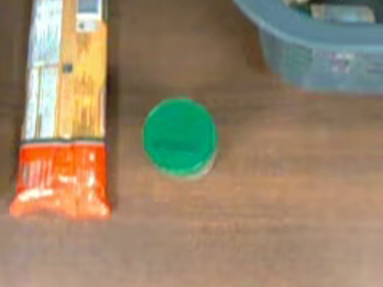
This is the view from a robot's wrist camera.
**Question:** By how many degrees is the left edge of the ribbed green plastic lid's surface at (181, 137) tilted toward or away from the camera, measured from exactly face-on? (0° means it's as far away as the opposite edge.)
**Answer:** 7 degrees away from the camera.

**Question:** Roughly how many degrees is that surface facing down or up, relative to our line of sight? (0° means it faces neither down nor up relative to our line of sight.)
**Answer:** 8 degrees up.

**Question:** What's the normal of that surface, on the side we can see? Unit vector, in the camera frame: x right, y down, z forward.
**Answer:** (-0.10, -0.13, -0.99)

